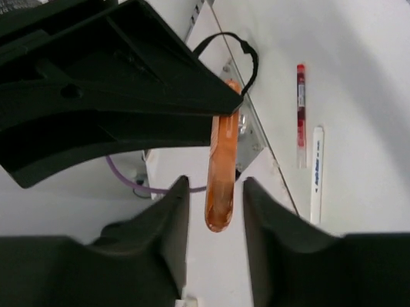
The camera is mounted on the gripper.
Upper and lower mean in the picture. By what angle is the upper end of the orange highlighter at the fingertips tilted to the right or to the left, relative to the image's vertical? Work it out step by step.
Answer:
Ends: upper column 227, row 110; lower column 217, row 232
Result: 4° right
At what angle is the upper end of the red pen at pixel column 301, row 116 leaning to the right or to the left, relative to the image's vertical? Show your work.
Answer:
Ends: upper column 300, row 64; lower column 301, row 168
Result: 1° left
